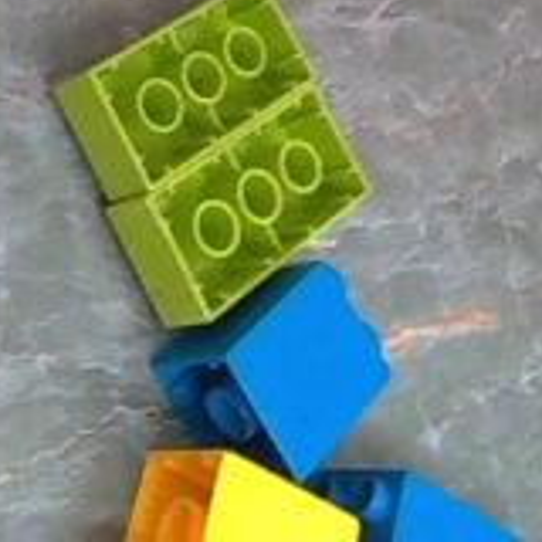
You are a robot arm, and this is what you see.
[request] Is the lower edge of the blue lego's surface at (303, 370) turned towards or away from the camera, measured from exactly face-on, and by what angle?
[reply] towards the camera by 6 deg
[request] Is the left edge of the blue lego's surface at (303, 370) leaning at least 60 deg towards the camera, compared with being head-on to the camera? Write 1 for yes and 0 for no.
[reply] 0
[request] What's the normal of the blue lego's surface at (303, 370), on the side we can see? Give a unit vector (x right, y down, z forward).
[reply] [0.61, -0.13, -0.78]
